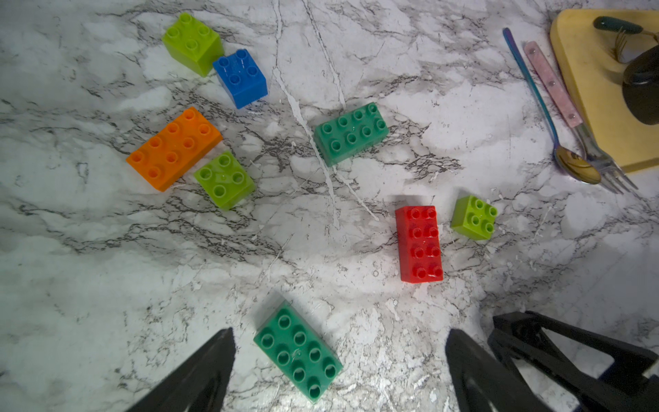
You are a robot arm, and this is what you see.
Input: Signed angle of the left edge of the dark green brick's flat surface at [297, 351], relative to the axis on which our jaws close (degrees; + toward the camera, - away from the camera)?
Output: 13
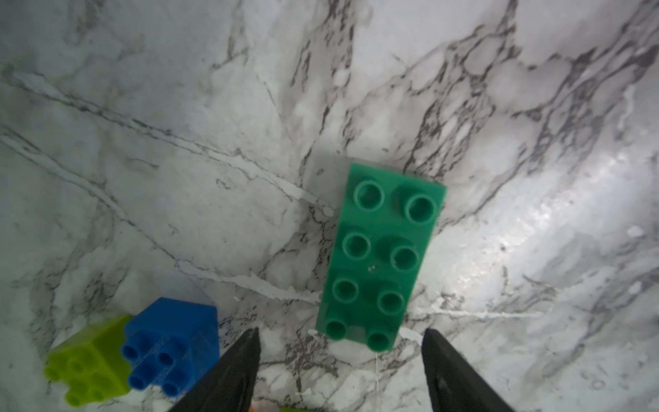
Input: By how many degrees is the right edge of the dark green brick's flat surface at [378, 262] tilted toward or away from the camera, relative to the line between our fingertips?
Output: 6 degrees toward.
